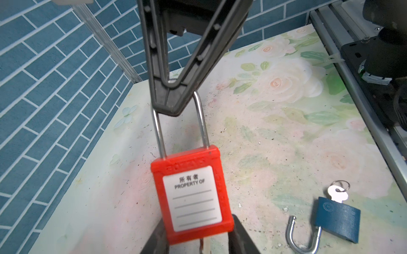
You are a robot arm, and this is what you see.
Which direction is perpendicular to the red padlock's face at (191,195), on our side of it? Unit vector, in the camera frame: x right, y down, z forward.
(0.01, -0.11, -0.99)

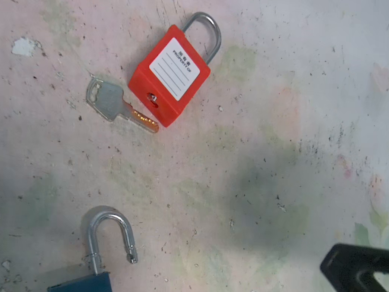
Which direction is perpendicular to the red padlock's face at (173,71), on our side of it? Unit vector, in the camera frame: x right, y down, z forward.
(0.53, -0.31, -0.79)

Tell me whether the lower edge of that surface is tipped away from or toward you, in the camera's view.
toward

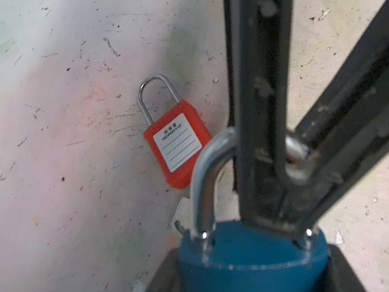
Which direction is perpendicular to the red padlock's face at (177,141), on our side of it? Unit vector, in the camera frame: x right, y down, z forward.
(-0.39, -0.21, -0.90)

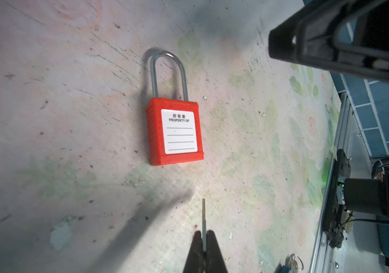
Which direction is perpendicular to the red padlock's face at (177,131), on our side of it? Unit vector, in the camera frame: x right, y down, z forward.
(0.51, -0.16, -0.84)

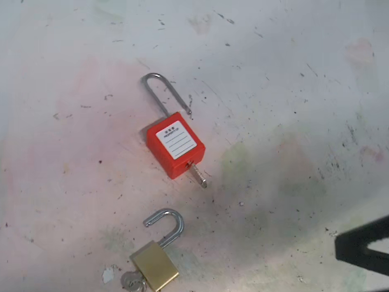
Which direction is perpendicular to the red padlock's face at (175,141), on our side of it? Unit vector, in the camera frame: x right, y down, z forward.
(0.17, -0.56, -0.81)

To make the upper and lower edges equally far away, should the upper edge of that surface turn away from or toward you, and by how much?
turn it toward me by 35 deg

